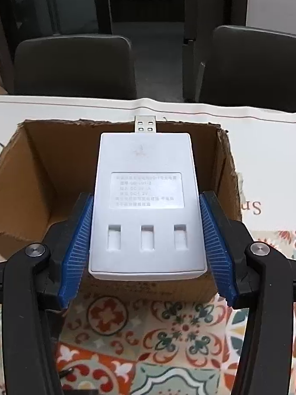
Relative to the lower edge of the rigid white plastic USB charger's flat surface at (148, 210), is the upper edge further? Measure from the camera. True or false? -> True.
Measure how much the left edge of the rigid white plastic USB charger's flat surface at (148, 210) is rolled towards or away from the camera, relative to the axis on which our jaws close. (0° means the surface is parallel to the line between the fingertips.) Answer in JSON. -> {"direction": "away", "degrees": 2}
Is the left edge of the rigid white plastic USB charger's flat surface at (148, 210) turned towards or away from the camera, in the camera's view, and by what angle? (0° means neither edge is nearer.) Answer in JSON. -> {"direction": "away", "degrees": 1}
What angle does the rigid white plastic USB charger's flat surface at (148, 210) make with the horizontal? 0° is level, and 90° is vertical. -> 13°.
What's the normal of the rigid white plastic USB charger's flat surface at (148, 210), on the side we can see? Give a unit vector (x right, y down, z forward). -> (-0.02, -0.39, -0.92)
